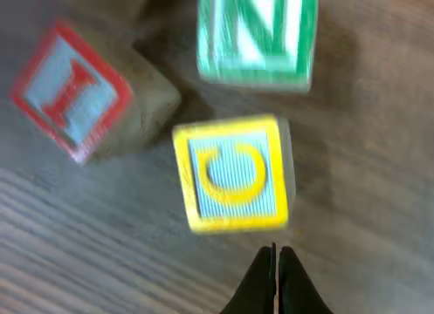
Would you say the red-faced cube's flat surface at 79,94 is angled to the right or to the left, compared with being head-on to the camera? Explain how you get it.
Normal (right, down, forward): x=-0.34, y=0.16, z=-0.93
Result: to the left
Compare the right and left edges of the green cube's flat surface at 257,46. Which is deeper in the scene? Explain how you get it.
Normal (right, down, forward): x=-0.34, y=0.15, z=-0.93
Result: the left edge
